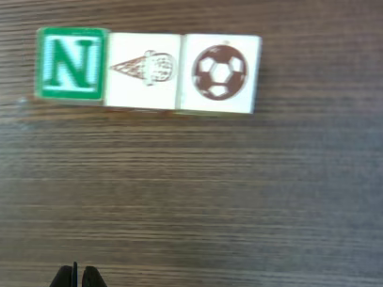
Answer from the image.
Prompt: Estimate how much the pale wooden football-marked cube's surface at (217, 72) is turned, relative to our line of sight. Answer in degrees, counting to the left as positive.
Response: -17

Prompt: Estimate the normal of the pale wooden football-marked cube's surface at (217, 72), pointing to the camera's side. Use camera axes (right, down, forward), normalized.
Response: (0.23, 0.04, -0.97)

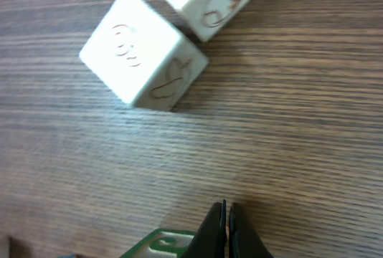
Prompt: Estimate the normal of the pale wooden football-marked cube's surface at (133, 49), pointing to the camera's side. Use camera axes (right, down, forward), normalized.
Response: (-0.35, -0.02, -0.94)

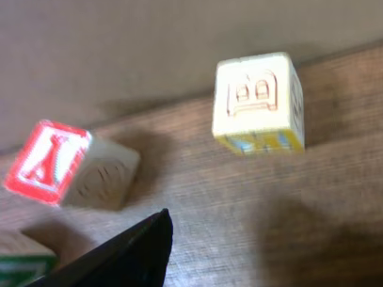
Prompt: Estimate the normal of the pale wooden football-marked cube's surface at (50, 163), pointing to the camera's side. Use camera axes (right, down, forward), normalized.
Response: (-0.46, -0.30, -0.83)

